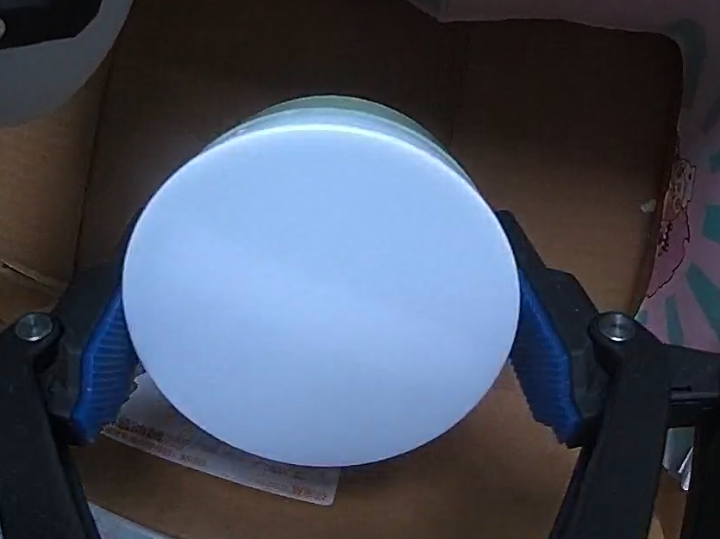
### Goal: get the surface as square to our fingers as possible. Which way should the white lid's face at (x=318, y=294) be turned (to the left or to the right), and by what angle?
Turn it right by 2°

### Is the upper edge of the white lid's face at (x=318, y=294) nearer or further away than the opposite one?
Nearer

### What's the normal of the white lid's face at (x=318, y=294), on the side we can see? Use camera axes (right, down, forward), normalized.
[0.05, 0.33, -0.94]

